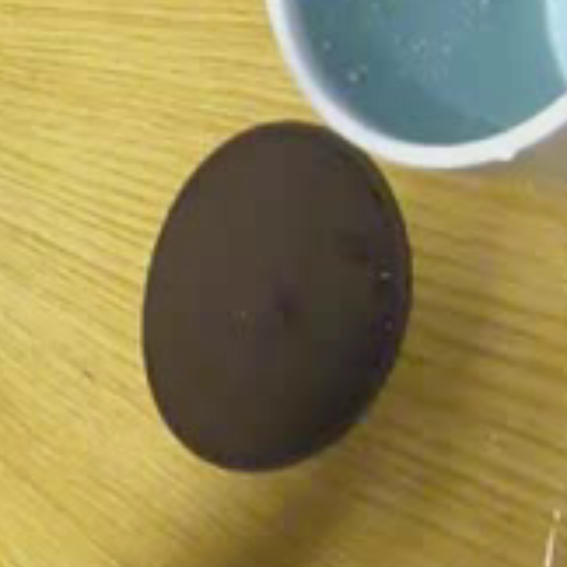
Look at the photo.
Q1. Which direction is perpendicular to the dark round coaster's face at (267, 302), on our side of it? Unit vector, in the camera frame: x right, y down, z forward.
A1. x=-0.65, y=-0.03, z=-0.76

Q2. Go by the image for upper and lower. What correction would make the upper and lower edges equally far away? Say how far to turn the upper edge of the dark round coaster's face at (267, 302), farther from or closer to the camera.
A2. turn it closer to the camera by 2 degrees

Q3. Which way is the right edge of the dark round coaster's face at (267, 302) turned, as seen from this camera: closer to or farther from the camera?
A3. closer

